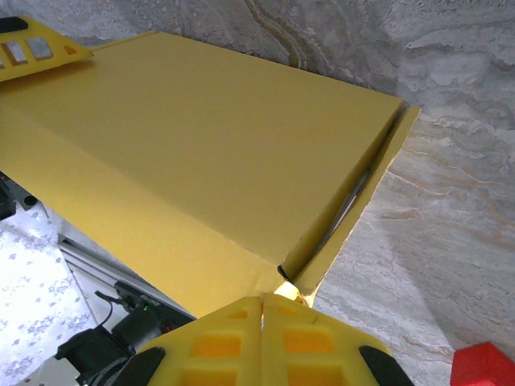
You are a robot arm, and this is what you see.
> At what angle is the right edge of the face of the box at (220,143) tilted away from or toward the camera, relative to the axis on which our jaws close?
Away by 3°.
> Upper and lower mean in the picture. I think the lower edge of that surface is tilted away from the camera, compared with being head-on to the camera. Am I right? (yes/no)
No.
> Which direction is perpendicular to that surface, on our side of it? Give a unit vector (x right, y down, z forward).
x=0.04, y=-0.72, z=-0.69
